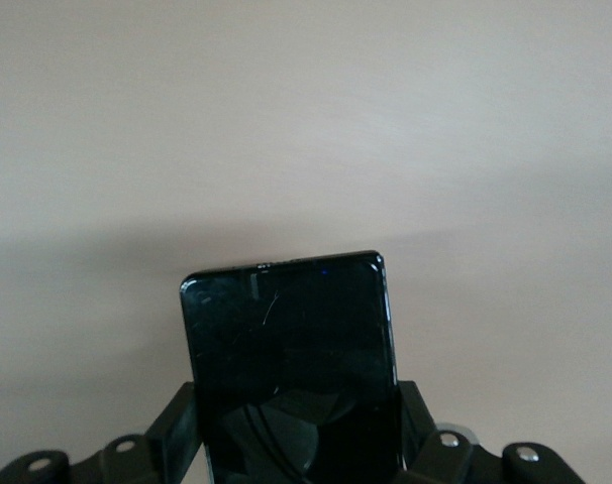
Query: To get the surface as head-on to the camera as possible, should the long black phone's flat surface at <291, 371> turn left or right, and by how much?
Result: turn it right by 6°
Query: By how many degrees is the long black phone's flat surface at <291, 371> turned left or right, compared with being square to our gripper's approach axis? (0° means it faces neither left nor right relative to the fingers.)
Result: left by 1°
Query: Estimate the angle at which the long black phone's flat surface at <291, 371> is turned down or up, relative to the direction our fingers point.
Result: up by 2°
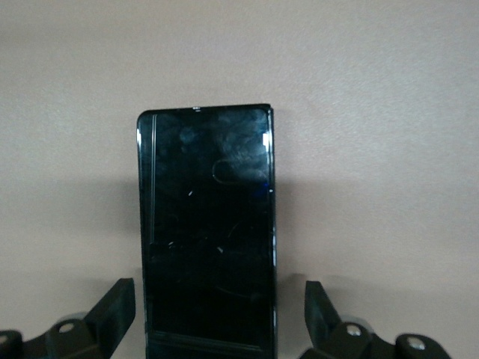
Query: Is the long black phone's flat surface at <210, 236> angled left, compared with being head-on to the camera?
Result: yes
